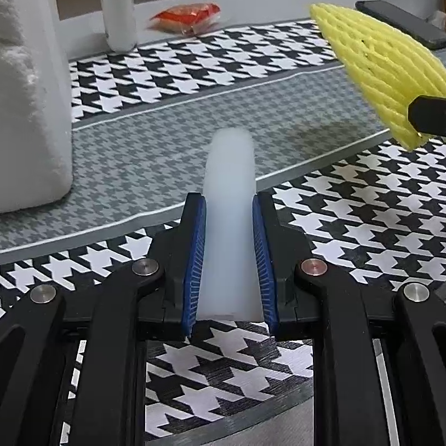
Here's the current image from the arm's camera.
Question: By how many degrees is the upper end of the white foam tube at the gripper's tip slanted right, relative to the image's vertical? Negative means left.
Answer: 0

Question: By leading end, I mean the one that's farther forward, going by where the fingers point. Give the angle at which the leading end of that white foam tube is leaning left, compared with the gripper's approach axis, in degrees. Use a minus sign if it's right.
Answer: -1

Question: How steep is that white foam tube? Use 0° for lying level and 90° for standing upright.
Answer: 3 degrees

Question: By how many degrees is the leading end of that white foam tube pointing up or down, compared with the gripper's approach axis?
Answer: 25 degrees up

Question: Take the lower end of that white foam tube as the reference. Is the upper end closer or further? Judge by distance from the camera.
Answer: Further

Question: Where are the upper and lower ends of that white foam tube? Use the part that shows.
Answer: (x=229, y=129) and (x=228, y=322)

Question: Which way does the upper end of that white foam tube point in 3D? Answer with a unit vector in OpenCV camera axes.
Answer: (0.02, -0.85, 0.52)

